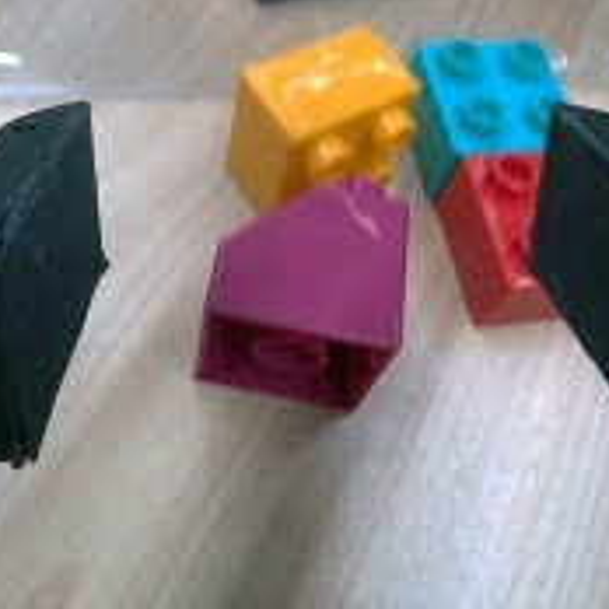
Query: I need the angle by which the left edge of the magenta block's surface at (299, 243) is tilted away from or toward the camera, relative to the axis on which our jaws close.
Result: 8 degrees toward
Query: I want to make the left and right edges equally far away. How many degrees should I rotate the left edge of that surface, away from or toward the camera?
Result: turn it 11 degrees away from the camera
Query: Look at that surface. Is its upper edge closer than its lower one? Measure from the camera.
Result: no
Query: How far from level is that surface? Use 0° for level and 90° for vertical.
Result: 2 degrees
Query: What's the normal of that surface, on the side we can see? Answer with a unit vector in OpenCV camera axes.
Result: x=0.17, y=-0.39, z=-0.90
